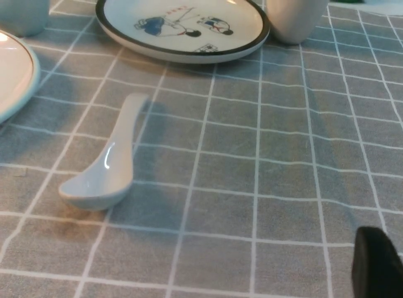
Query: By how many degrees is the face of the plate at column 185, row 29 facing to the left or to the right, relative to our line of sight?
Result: right by 6°
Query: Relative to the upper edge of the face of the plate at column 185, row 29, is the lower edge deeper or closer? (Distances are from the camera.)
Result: closer
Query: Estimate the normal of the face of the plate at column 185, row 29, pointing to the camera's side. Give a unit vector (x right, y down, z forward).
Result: [0.05, -0.72, -0.69]
